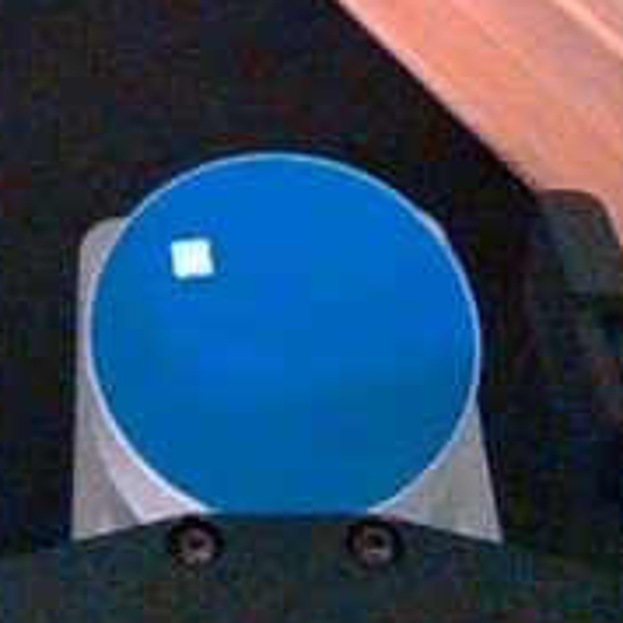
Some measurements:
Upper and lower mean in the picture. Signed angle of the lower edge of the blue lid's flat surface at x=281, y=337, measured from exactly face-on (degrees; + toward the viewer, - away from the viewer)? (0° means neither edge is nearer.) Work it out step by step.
Normal (right, down, forward): x=0.00, y=-0.46, z=-0.89
Result: 26
